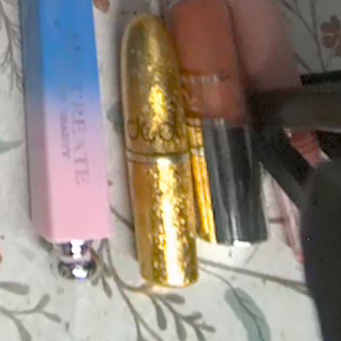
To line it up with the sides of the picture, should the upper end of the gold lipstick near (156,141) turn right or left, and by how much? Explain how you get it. Ends: upper (141,14); lower (174,287)
Result: turn it 7° right
